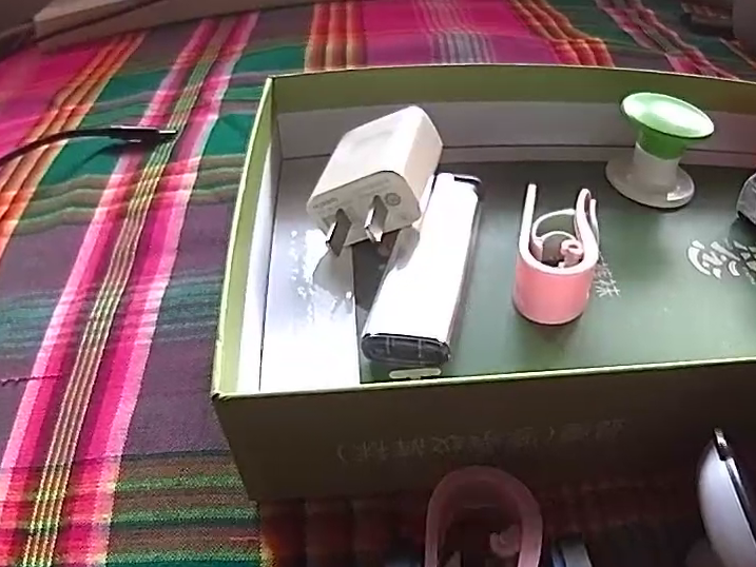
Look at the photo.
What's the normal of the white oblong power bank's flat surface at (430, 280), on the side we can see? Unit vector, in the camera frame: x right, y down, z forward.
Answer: x=-0.05, y=-0.76, z=-0.64
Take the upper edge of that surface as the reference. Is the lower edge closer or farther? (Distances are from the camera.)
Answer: Closer.
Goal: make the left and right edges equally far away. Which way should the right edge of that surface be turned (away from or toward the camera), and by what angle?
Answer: 0°.
